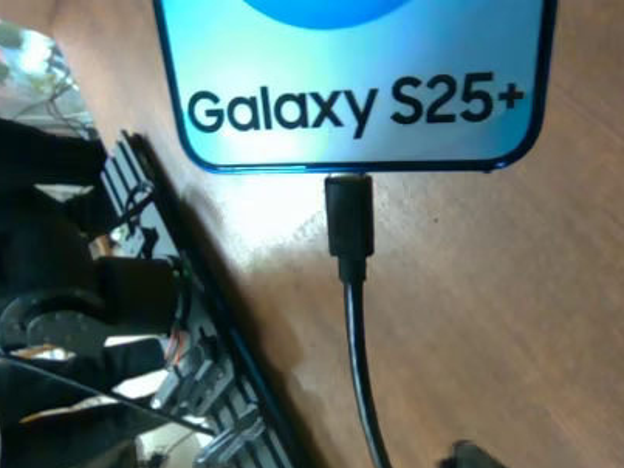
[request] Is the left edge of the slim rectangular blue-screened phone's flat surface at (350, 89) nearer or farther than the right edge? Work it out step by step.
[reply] Normal (right, down, forward): (-0.28, 0.39, -0.88)
Result: farther
